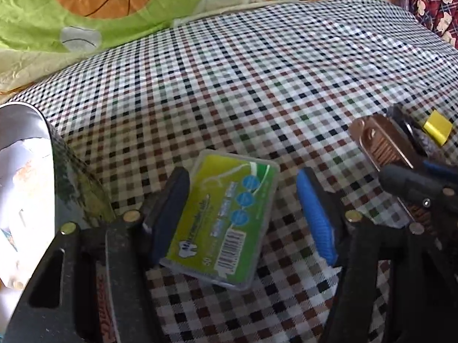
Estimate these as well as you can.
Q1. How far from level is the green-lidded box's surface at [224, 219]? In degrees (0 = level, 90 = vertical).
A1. 2 deg

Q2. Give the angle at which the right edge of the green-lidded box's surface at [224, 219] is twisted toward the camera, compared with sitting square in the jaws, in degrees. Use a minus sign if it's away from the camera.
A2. 3

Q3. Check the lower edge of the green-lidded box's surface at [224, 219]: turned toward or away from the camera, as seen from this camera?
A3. toward

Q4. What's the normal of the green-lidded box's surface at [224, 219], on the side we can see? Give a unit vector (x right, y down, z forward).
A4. (-0.08, -0.53, -0.84)

